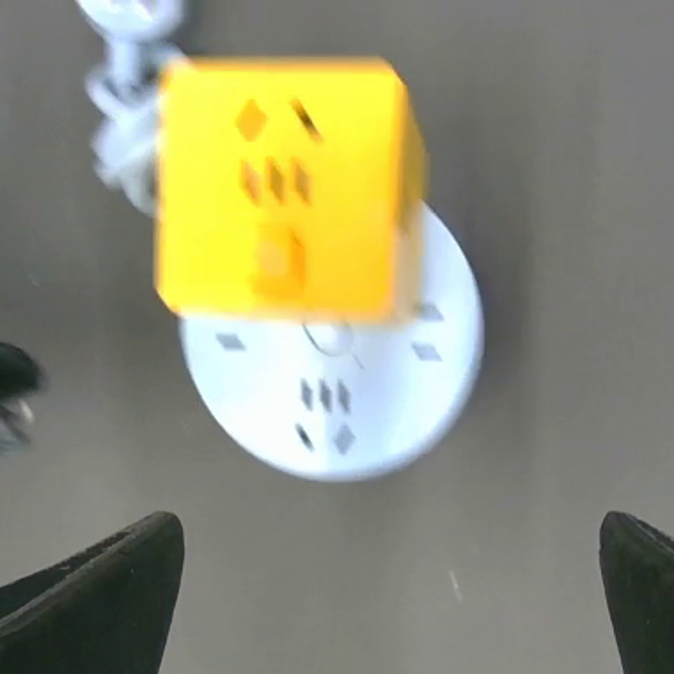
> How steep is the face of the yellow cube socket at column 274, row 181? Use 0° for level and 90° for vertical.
2 degrees
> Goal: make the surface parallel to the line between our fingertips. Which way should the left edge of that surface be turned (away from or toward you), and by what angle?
turn it 7 degrees toward me
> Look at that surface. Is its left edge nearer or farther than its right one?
farther
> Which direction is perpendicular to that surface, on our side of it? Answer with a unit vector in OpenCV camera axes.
[-0.22, -0.03, -0.98]
